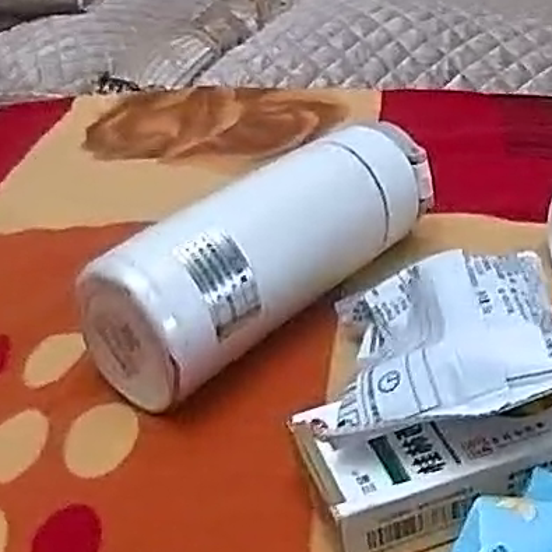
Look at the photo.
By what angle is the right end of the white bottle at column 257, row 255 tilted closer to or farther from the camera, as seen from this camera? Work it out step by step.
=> Ends: right column 426, row 156; left column 96, row 365
Axis, left to right (right, down, forward): x=0.68, y=-0.43, z=0.59
Result: 38° farther from the camera
